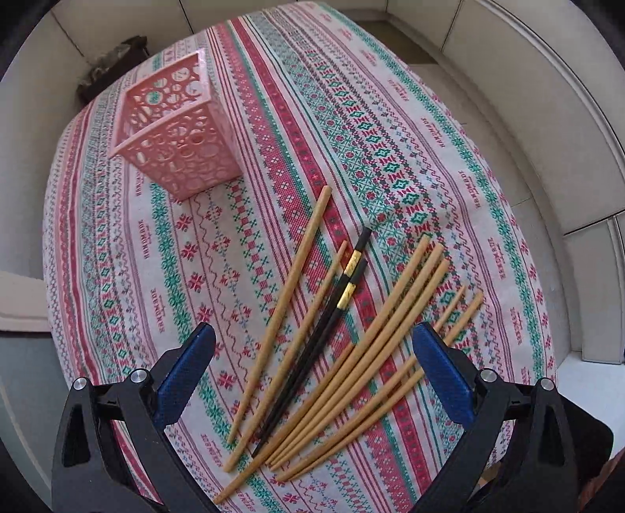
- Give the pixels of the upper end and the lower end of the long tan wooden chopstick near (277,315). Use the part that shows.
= (329,186) and (229,443)
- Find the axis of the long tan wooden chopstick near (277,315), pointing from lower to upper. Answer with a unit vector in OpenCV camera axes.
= x=0.37, y=-0.92, z=0.14
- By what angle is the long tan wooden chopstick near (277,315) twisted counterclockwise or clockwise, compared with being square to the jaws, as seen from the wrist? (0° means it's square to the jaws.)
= clockwise by 23 degrees
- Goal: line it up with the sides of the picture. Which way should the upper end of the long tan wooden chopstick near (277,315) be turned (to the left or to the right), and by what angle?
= turn it to the left by 21 degrees
